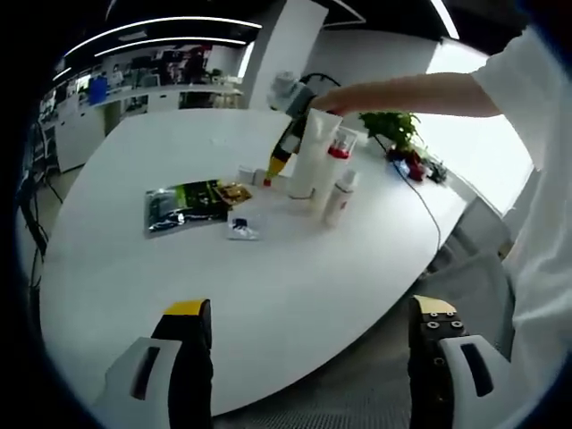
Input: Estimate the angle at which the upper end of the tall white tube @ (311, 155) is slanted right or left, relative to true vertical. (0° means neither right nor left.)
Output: 0°
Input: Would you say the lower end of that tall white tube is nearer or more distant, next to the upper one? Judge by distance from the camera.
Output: More distant
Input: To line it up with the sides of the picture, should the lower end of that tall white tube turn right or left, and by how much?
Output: Turn it 20° right
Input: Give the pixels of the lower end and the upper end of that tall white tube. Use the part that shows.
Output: (295, 199) and (327, 112)
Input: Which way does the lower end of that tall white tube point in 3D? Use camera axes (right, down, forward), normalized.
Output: (-0.25, 0.76, 0.59)
